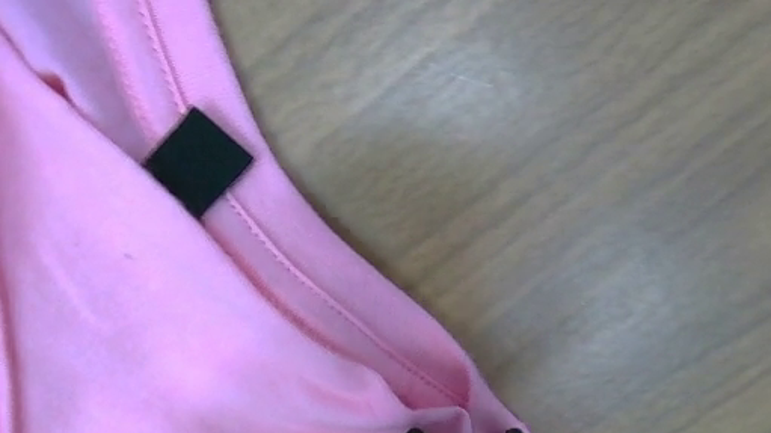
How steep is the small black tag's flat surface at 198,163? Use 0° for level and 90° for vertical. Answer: 0°
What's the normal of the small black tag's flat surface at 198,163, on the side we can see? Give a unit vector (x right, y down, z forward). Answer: (-0.06, 0.05, -1.00)
